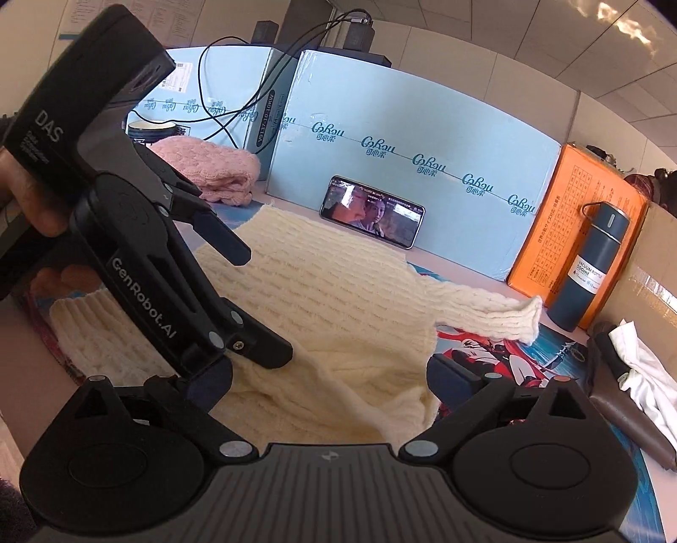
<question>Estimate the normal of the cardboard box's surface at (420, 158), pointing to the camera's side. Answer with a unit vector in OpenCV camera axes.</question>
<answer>x=-0.20, y=0.36, z=-0.91</answer>
